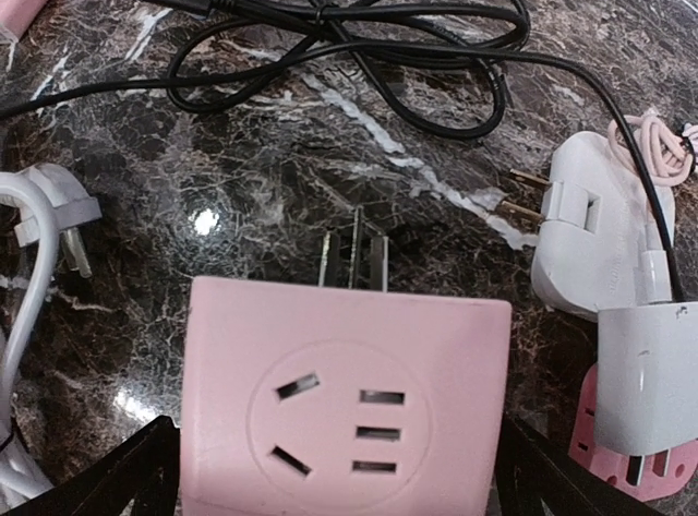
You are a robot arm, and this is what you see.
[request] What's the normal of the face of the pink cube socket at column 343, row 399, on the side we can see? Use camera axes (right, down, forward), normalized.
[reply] [0.04, -0.14, -0.99]
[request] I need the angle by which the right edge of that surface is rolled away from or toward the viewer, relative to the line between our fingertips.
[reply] 1 deg away
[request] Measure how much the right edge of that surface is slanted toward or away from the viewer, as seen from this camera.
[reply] 1 deg away
